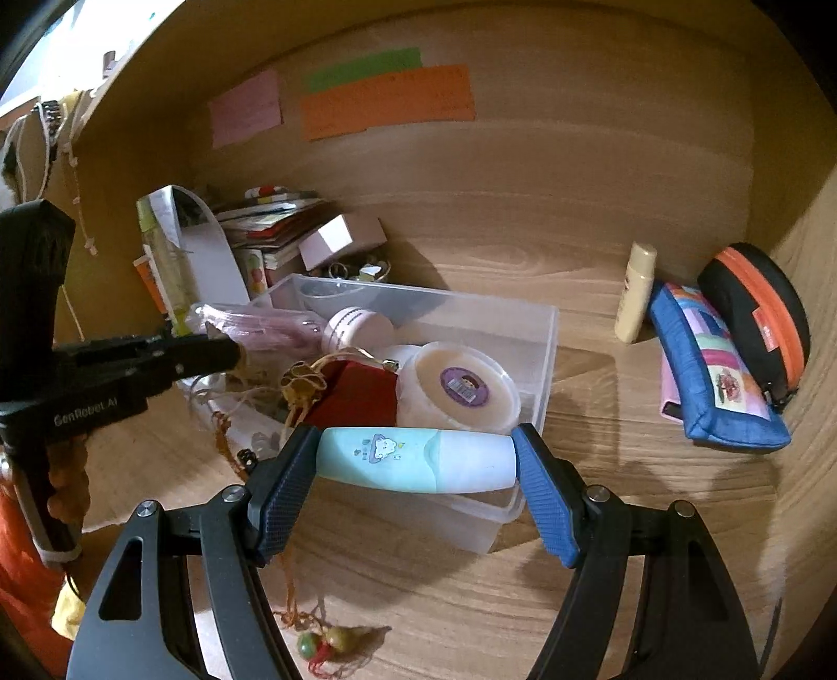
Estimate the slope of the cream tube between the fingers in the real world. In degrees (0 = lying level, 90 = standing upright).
5 deg

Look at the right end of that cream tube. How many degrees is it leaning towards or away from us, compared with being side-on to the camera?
towards us by 2 deg

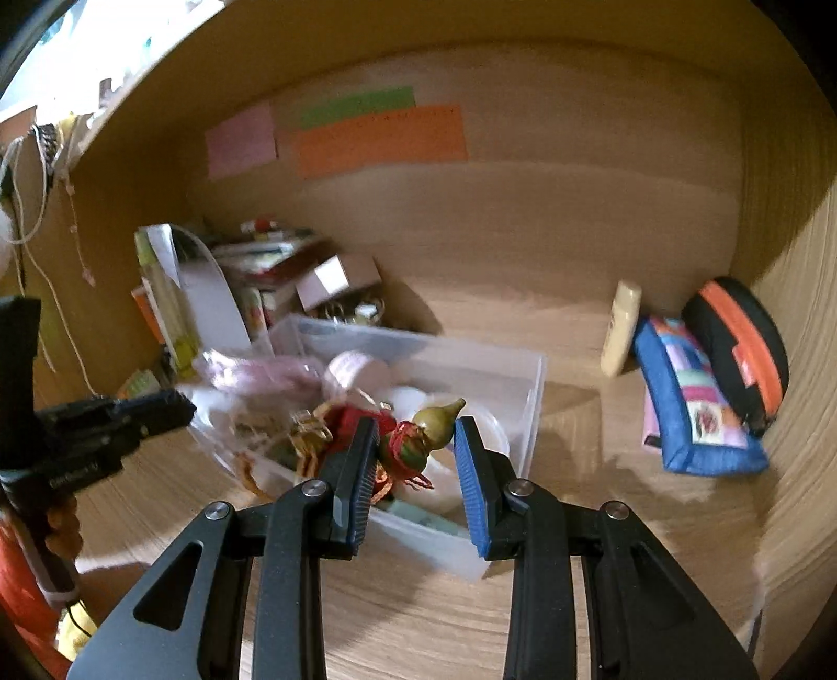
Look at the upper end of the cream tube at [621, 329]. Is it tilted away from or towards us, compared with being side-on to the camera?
towards us

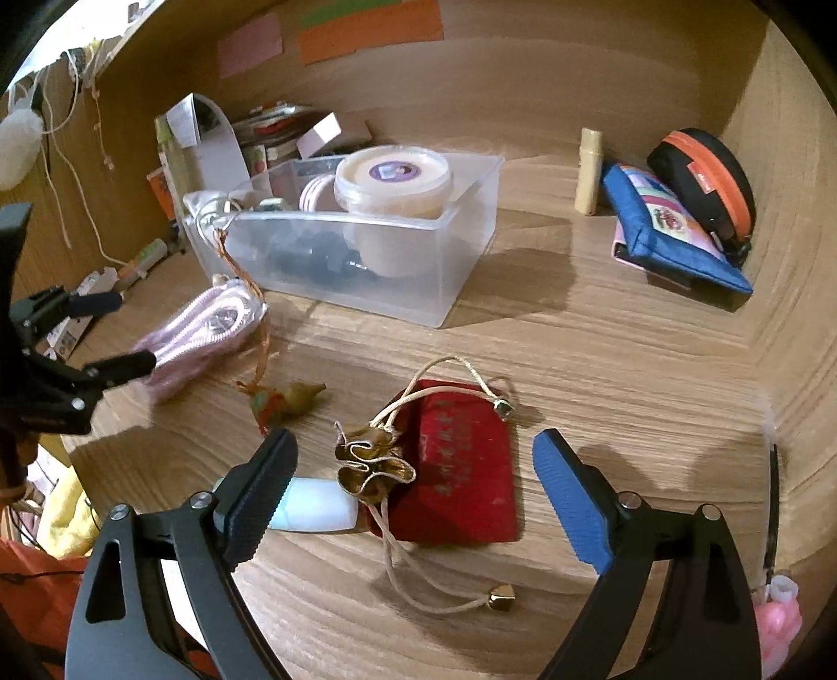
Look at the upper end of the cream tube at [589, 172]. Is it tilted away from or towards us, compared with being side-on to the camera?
towards us

